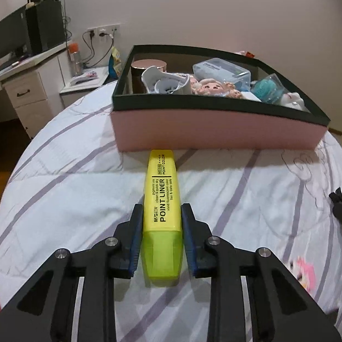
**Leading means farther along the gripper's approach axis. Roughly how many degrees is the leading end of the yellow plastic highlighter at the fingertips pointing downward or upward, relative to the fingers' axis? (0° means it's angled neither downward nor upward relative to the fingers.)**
35 degrees upward

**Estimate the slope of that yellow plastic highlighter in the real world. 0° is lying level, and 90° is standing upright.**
0 degrees

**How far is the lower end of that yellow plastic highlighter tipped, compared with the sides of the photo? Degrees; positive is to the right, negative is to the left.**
-1

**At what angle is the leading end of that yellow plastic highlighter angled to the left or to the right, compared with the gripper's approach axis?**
1 degree to the right

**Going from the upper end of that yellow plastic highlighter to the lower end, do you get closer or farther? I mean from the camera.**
closer

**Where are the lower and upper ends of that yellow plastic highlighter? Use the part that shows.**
(160,286) and (162,149)

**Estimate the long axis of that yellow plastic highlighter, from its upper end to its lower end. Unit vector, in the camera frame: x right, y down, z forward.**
x=0.02, y=0.79, z=-0.62

